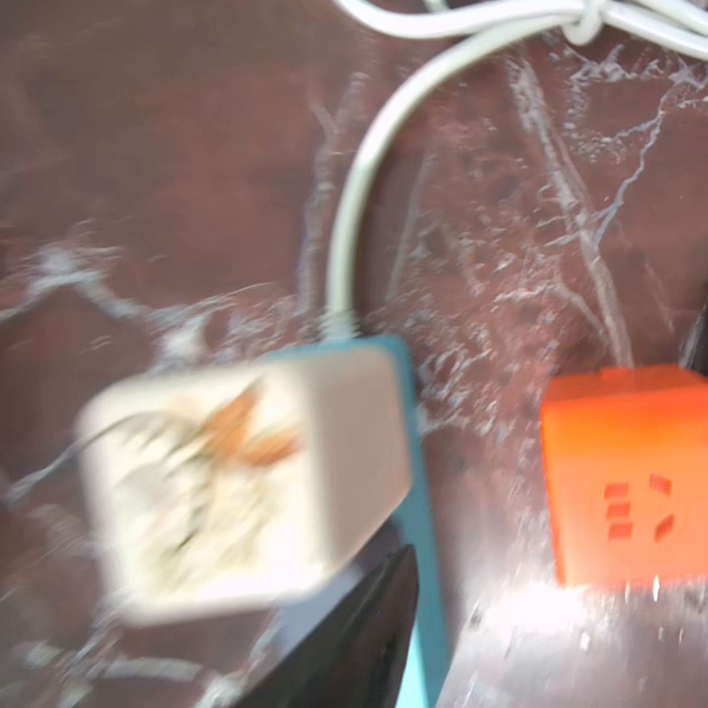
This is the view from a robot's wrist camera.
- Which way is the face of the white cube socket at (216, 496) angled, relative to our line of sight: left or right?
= Left.
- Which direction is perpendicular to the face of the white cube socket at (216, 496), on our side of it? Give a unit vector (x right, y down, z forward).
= (-0.45, 0.06, -0.89)
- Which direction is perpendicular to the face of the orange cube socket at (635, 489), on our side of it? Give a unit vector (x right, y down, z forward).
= (-0.48, 0.08, -0.87)
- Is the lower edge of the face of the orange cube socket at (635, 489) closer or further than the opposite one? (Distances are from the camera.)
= Further.
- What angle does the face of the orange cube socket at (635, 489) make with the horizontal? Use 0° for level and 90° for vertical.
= 0°.
